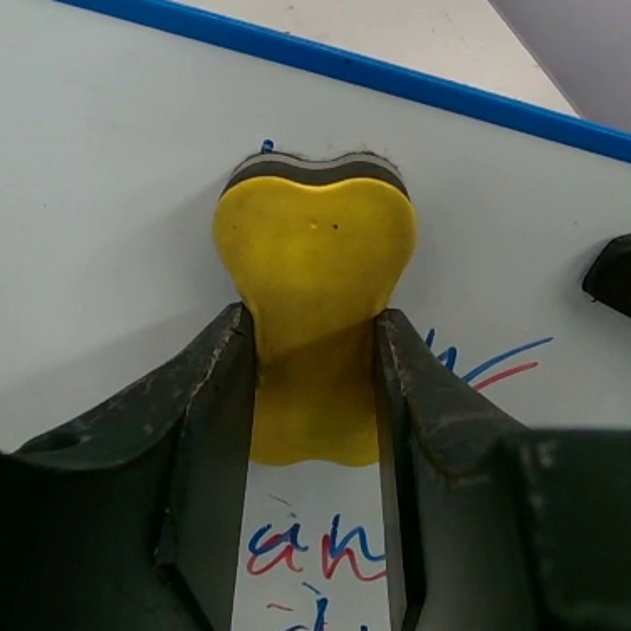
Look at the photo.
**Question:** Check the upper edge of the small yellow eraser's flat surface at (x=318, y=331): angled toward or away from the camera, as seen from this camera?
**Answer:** Toward

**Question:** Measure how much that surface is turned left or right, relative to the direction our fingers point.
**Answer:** 5 degrees right

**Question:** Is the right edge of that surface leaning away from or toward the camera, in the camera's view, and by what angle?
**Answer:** 3 degrees away

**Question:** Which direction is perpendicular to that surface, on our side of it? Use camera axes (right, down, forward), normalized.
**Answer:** [0.03, 0.52, -0.85]

